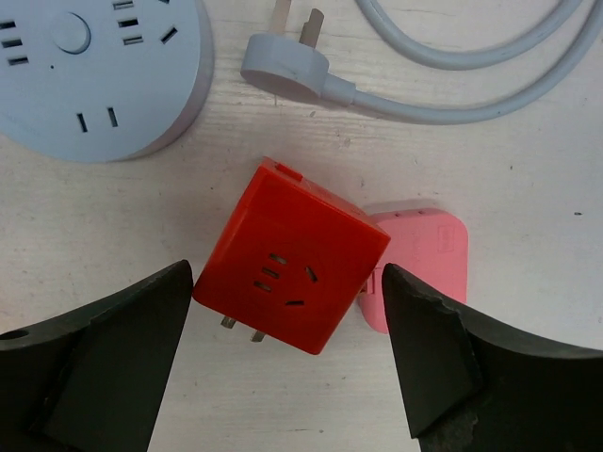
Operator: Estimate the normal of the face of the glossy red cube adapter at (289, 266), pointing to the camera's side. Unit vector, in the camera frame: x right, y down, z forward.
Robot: (0.08, 0.23, -0.97)
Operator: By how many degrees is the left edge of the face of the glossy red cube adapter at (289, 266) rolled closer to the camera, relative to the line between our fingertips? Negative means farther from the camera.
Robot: 5
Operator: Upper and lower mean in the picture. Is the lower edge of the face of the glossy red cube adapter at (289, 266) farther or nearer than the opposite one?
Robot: Farther.
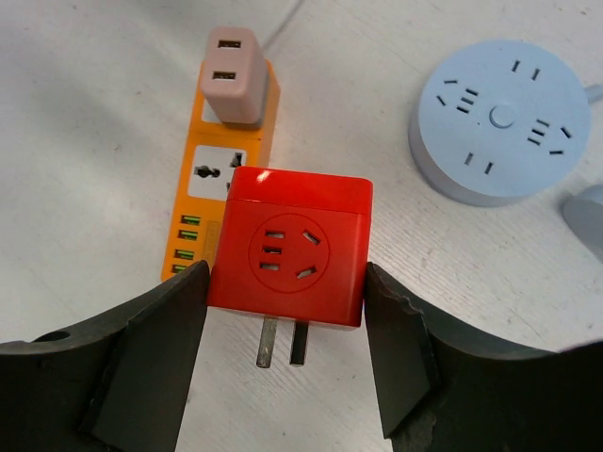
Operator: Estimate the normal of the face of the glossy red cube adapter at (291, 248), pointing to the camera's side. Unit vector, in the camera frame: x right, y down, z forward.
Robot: (-0.07, -0.27, -0.96)
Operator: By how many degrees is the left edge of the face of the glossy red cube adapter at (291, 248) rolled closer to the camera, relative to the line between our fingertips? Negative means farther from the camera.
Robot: -4
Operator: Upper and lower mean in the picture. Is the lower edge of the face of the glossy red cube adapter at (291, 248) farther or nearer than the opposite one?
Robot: Nearer.
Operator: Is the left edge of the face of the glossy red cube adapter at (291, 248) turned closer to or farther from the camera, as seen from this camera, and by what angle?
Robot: 6 degrees farther.
